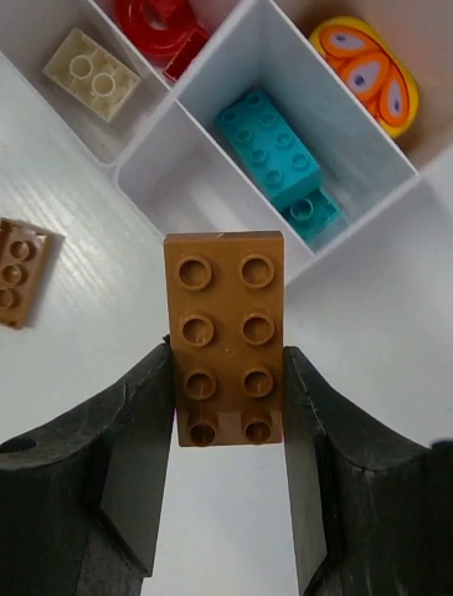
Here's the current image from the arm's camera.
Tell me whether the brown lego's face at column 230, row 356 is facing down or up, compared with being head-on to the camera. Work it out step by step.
Normal (right, down, forward): (-0.02, 0.26, -0.97)
Result: Down.

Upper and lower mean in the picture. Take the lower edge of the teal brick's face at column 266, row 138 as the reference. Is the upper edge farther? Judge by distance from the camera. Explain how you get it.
Normal (right, down, forward): (-0.25, -0.20, -0.95)
Result: Yep.

